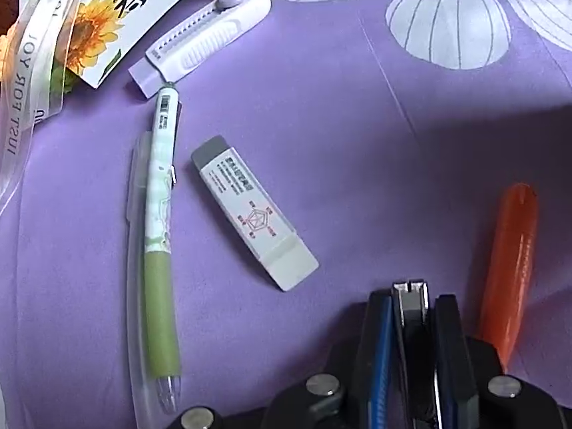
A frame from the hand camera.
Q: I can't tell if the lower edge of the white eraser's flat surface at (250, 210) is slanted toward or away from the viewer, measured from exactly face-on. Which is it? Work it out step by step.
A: Normal (right, down, forward): x=-0.20, y=-0.40, z=-0.89
Result: Toward.
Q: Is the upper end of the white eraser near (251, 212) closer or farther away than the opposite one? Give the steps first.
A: Ends: upper (204, 143); lower (302, 280)
Axis, lower to upper (right, down, forward): x=-0.56, y=-0.71, z=0.42
Result: Farther away.
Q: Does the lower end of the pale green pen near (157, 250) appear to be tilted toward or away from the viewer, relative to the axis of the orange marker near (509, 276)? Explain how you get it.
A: Ends: lower (171, 414); upper (171, 86)
Axis, upper to lower (right, down, forward): x=0.09, y=0.91, z=-0.39
Other ends: lower (494, 368); upper (520, 183)
Other axis, upper to lower: x=-0.31, y=0.91, z=-0.29
Result: Toward.
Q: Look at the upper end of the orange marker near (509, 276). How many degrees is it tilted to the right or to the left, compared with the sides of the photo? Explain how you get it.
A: Ends: upper (520, 183); lower (494, 368)
Result: Right by 8 degrees.
